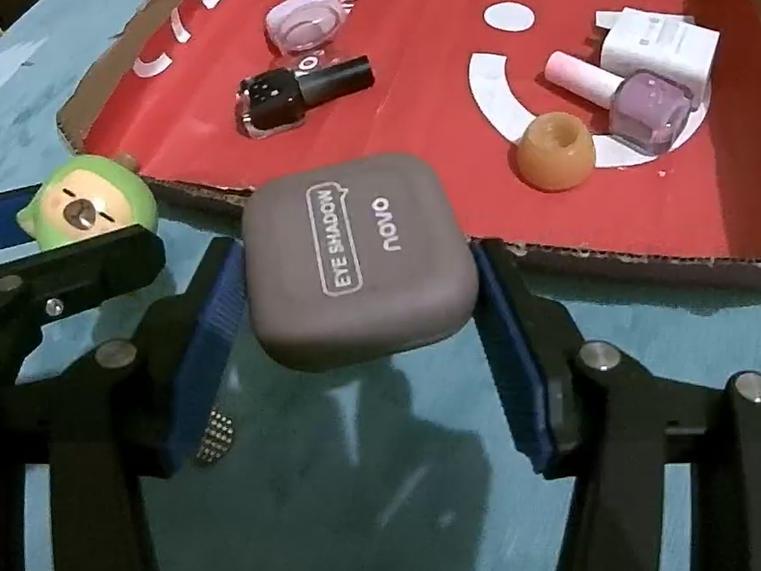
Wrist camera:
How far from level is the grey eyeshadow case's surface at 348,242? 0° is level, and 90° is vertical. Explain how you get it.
Normal (right, down, forward): [-0.09, -0.45, -0.89]
Up: [-0.20, -0.47, -0.86]
Result: 7°.

